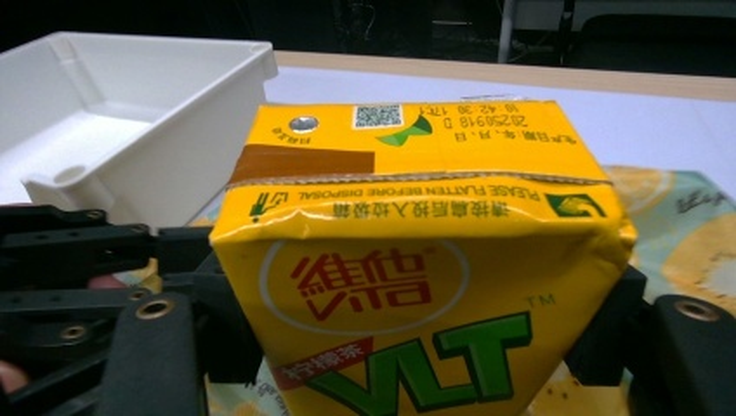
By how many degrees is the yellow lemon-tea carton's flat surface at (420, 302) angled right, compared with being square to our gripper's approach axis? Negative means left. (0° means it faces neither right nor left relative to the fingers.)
0
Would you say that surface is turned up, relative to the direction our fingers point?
No
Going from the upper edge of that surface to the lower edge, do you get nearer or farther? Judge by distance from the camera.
Farther
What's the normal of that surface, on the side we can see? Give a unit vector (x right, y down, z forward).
x=0.00, y=0.59, z=-0.81
